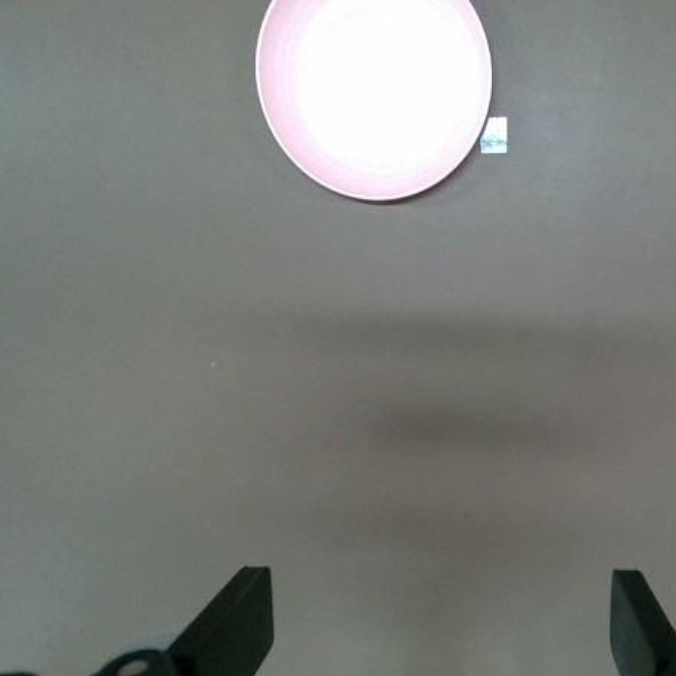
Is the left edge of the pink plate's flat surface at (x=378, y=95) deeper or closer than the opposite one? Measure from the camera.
Deeper
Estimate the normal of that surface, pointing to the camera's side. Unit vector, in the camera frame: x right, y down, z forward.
x=-0.22, y=0.19, z=-0.96
